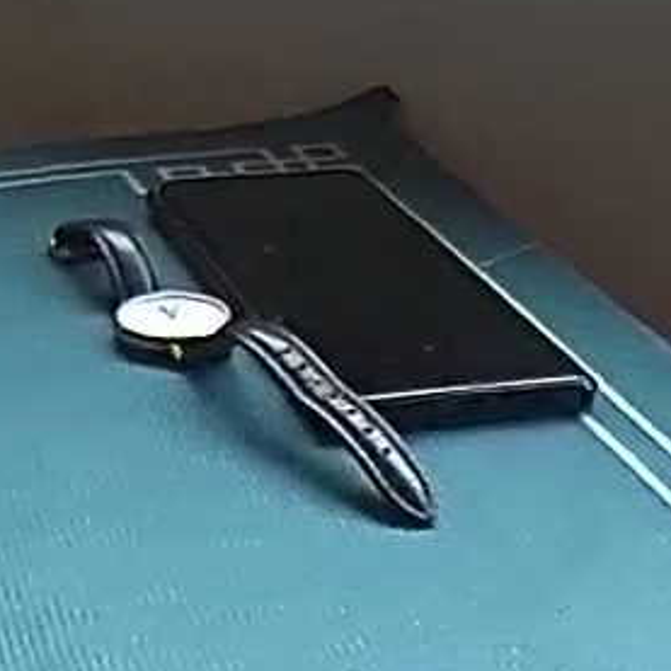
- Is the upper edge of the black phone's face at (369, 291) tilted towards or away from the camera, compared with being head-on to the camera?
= Away from the camera
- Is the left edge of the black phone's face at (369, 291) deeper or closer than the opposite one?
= Closer
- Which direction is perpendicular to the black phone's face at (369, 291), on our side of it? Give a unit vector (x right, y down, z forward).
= x=0.10, y=-0.90, z=-0.42
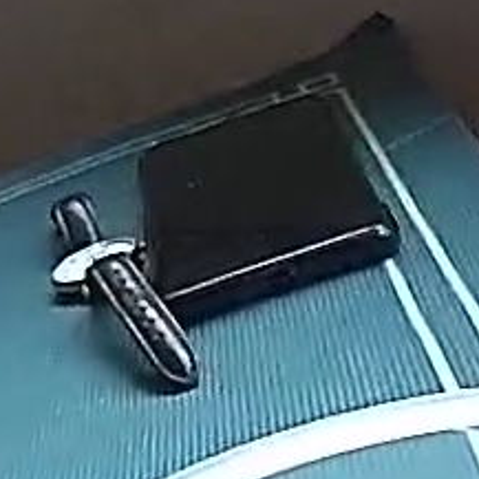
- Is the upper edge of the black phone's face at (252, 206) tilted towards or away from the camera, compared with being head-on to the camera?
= Away from the camera
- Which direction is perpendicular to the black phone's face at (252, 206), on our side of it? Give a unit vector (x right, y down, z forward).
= x=-0.29, y=-0.89, z=-0.35
